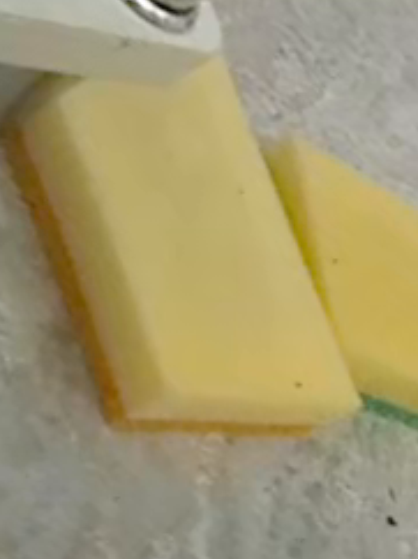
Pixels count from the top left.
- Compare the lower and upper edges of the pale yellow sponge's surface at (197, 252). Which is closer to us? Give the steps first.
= Normal (right, down, forward): (0.69, -0.44, -0.58)
Result: Lower
